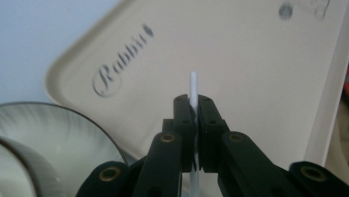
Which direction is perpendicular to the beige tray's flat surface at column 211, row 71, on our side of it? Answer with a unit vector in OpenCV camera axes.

x=0.08, y=-0.39, z=-0.92

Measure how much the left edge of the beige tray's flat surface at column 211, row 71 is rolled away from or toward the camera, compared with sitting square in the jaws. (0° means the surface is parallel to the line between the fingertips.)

5° toward

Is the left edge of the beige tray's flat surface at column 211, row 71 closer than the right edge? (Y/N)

Y

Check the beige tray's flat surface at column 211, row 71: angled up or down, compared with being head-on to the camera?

Up

